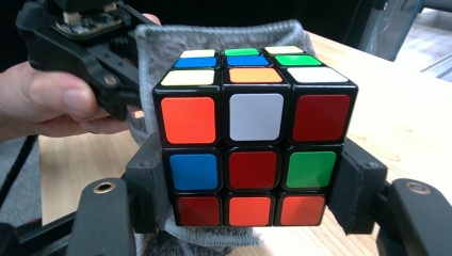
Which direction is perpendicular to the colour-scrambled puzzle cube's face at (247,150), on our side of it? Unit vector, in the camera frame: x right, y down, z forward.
[0.04, 0.45, -0.89]

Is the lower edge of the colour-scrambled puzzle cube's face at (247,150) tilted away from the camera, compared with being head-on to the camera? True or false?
true

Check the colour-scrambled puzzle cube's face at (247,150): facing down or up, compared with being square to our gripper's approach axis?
down

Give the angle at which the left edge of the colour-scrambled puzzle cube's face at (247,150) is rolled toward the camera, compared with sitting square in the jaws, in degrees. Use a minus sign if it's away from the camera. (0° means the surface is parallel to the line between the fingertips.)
2

